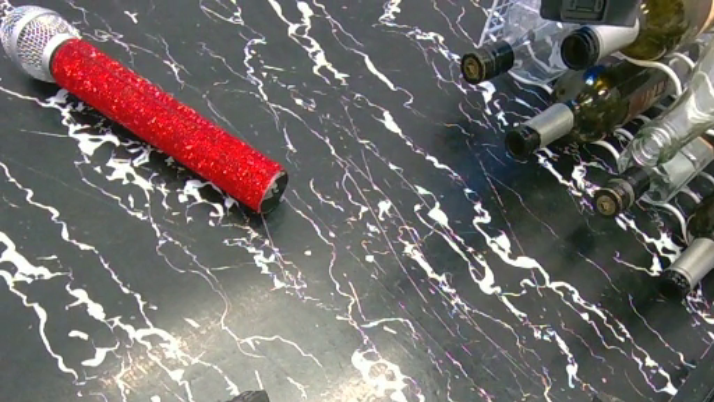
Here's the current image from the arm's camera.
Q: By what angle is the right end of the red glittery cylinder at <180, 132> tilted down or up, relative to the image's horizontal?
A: down by 33°
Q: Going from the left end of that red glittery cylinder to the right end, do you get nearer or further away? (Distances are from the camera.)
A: nearer
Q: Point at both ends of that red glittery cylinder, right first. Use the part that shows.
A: <281, 197> and <55, 51>
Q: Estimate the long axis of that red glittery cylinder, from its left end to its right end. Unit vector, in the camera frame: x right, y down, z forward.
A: (0.83, 0.51, -0.24)
